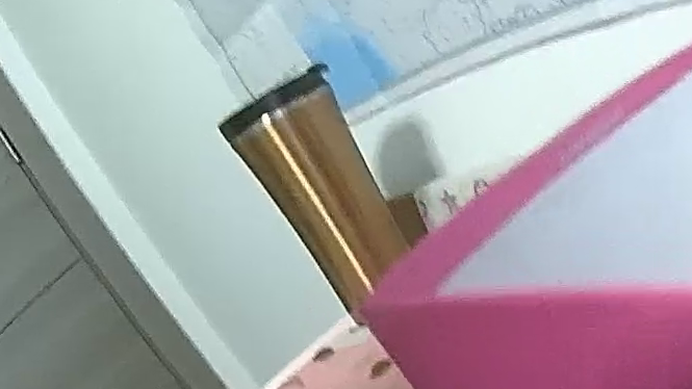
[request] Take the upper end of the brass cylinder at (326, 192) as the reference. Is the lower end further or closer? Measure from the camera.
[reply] Further
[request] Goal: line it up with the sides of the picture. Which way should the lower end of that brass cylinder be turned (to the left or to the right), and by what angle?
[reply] Turn it 30° left
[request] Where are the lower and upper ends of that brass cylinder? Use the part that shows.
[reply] (385, 296) and (267, 89)
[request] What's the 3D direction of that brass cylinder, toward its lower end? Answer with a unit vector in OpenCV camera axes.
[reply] (0.47, 0.86, 0.20)
